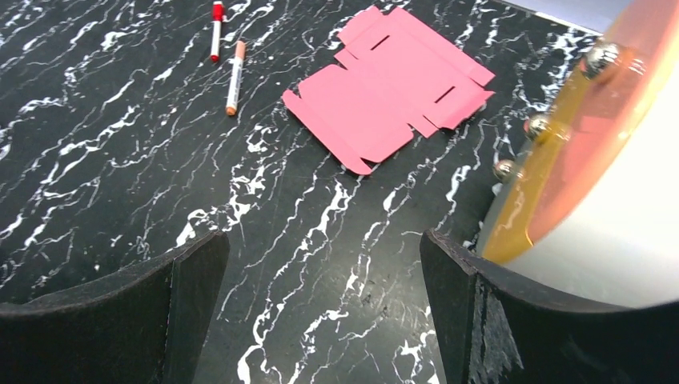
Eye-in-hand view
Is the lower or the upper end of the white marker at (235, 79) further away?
Upper.
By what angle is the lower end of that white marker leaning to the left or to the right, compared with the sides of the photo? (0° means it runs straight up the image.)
Left by 9 deg.
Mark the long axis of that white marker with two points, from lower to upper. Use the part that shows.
(230, 115) and (241, 41)
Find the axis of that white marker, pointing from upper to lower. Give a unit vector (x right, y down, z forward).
x=0.00, y=0.92, z=-0.40
